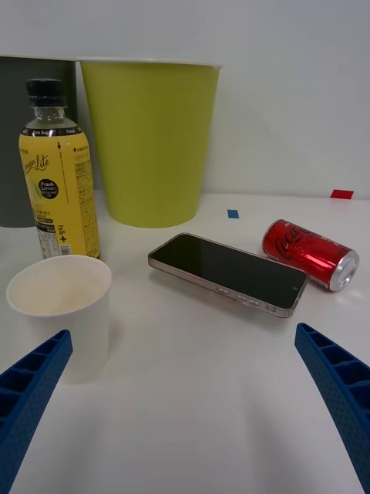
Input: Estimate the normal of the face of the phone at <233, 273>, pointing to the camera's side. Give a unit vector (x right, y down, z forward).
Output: (0.04, -0.87, -0.48)
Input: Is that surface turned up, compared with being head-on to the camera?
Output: yes
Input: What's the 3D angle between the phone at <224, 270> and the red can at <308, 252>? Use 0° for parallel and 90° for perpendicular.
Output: 20°
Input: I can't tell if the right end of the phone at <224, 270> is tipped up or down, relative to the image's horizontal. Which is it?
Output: down
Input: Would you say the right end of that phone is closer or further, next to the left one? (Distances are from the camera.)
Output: closer
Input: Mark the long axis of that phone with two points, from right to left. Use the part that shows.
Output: <300, 300> and <153, 242>
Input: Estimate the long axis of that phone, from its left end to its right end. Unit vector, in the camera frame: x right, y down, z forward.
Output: (0.81, 0.31, -0.49)
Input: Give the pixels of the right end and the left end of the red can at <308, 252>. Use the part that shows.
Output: <351, 278> and <268, 228>
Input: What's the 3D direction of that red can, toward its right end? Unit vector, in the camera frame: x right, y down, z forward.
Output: (0.57, 0.49, -0.66)
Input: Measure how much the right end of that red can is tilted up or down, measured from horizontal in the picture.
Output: 31° down
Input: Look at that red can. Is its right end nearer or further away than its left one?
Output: nearer
